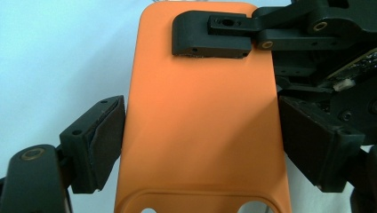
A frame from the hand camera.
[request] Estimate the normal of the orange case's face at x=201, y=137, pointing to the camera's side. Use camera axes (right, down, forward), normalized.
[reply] [0.02, -0.24, -0.97]
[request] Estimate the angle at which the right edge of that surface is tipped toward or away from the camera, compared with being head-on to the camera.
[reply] 5 degrees away from the camera
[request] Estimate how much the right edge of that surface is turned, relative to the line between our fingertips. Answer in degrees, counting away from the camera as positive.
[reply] 1
